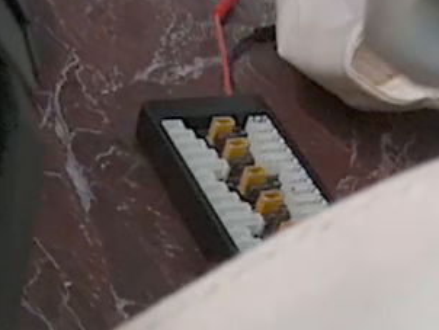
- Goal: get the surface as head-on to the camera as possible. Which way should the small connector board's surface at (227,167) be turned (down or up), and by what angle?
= turn it 54° down
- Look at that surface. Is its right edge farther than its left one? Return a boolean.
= true
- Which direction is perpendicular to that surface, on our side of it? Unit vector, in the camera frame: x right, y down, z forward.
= x=0.27, y=-0.77, z=-0.57
